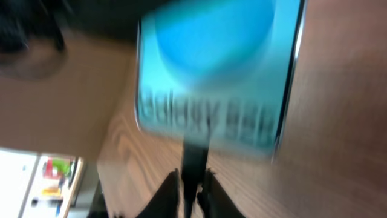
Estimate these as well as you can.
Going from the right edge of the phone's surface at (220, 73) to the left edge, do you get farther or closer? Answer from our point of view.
Farther
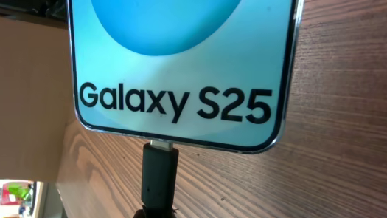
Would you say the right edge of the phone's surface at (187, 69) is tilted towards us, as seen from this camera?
Yes
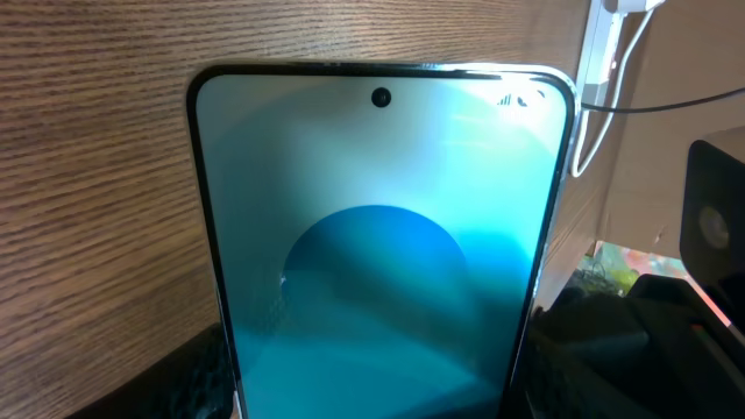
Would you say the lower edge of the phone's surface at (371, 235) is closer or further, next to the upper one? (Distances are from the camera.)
Further
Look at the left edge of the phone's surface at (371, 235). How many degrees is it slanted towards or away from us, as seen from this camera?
Away by 2 degrees
